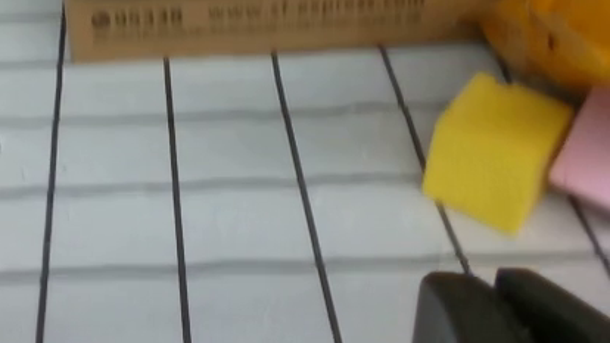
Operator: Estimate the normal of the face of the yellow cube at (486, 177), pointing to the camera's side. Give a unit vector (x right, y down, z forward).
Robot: x=-0.55, y=0.53, z=-0.64
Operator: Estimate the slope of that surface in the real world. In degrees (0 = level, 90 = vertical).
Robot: 89 degrees
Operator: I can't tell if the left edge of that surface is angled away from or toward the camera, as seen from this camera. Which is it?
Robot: Away
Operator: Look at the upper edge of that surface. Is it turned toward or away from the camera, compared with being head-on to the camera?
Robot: Toward
